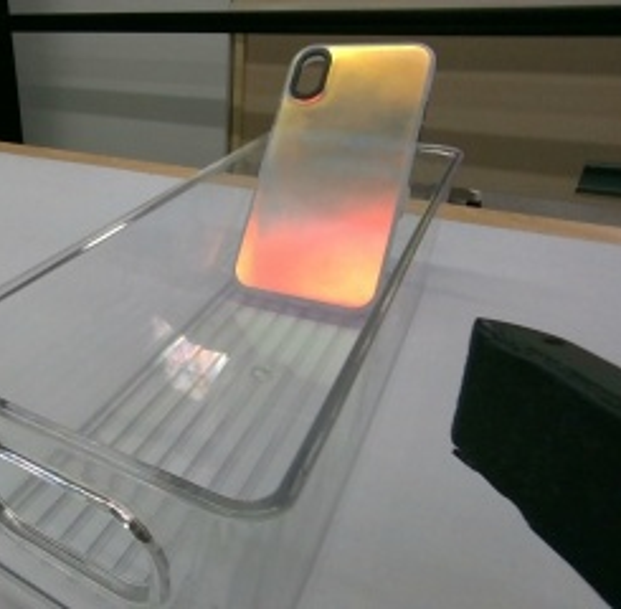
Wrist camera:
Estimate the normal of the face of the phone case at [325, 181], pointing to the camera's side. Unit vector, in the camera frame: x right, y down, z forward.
x=-0.10, y=-0.22, z=-0.97
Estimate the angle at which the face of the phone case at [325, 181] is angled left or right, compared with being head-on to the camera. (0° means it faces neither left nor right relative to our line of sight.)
left by 5 deg
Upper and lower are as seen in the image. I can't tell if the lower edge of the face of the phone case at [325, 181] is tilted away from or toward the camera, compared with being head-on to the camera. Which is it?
toward the camera
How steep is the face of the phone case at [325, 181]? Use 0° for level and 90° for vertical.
50 deg
